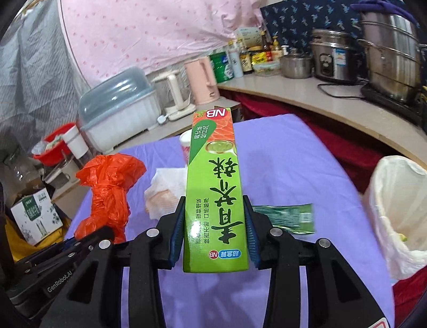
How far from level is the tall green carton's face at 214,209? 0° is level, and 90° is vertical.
19 degrees
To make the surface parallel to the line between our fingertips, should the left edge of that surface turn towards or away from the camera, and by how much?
Turn it towards the camera by 6 degrees
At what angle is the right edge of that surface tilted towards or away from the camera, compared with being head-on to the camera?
Towards by 6 degrees
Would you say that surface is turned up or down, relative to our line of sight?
Up
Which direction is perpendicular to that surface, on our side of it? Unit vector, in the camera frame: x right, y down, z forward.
(-0.11, -0.54, -0.84)
